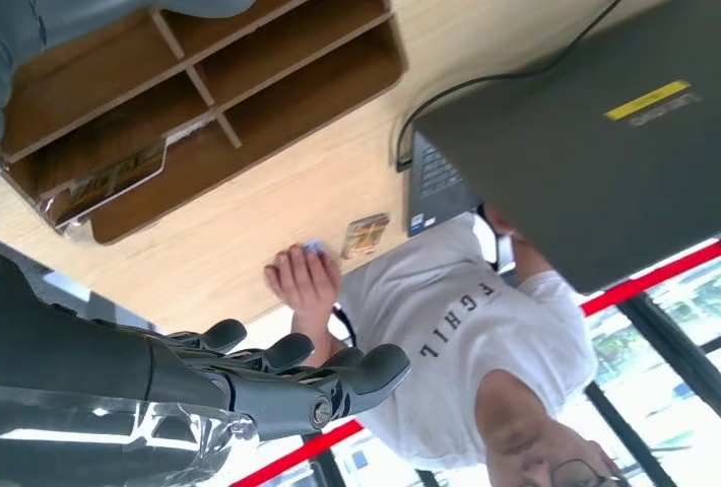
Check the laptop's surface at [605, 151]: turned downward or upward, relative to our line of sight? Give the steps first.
Normal (right, down, forward): (-0.13, -0.61, -0.78)
Result: up
